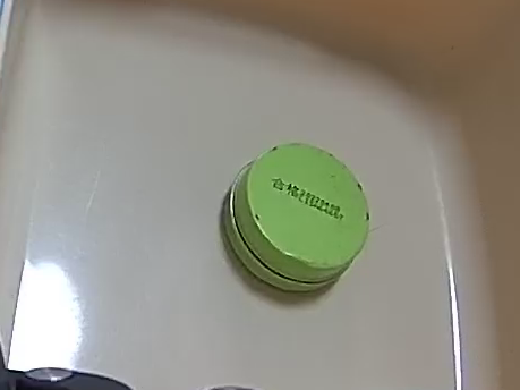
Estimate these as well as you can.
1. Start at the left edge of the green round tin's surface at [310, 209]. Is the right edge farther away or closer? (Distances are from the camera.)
farther away
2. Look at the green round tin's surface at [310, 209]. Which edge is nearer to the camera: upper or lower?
the lower edge
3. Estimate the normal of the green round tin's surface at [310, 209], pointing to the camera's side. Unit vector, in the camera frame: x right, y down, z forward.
x=0.39, y=-0.41, z=-0.82
